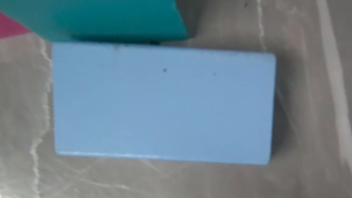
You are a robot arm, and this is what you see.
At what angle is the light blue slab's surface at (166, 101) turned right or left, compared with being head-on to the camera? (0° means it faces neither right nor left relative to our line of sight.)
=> 9° left
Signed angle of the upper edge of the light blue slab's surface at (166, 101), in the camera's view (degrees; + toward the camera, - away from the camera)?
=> -11
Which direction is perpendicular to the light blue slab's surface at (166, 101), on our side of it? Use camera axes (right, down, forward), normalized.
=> [-0.13, -0.20, -0.97]
